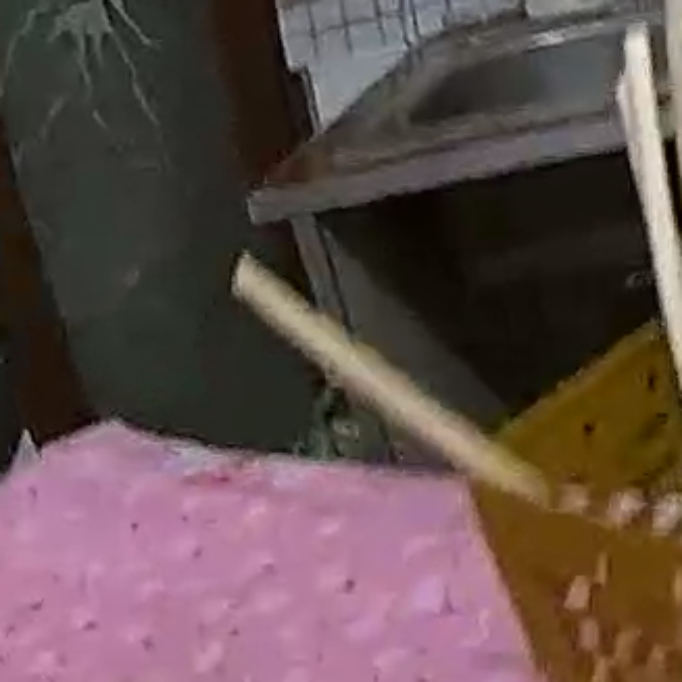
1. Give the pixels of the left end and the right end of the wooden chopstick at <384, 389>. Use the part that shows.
<232, 270> and <542, 502>
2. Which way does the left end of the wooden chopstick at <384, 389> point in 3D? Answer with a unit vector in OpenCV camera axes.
x=-0.82, y=-0.57, z=-0.01
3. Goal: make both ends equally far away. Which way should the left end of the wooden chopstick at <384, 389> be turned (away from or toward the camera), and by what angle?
Turn it 4° away from the camera
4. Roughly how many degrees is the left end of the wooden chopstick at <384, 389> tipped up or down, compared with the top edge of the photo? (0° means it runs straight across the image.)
37° up
